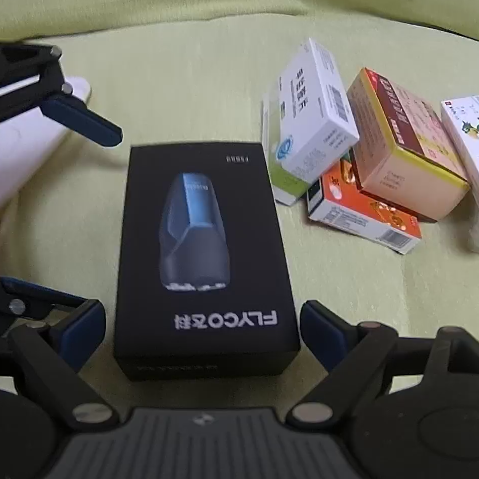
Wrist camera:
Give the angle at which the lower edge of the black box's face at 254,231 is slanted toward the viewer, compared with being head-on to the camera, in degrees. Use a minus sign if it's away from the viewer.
34
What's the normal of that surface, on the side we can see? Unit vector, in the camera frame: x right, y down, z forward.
(0.10, -0.54, -0.84)
